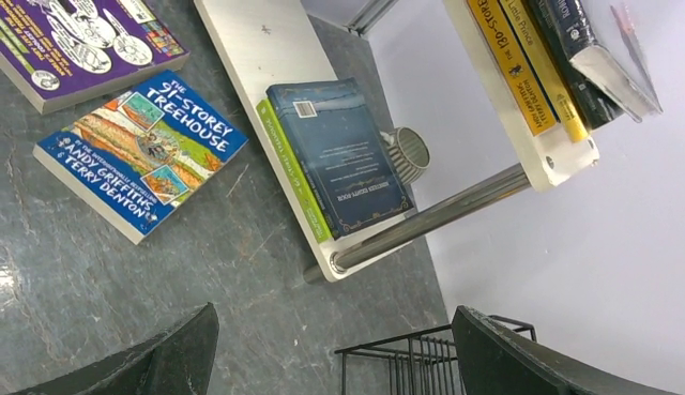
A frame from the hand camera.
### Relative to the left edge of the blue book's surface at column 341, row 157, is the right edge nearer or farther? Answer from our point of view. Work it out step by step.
Normal (right, down, forward): [0.57, -0.38, -0.72]
Result: Farther.

